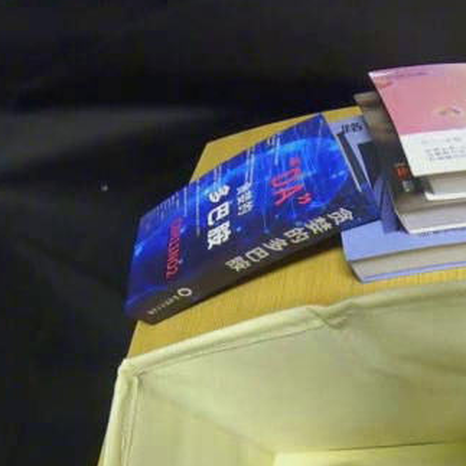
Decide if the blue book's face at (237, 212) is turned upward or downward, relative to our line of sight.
up
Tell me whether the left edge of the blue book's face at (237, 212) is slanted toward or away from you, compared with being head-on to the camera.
away
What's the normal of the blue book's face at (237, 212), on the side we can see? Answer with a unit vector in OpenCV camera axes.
x=-0.71, y=-0.51, z=-0.49
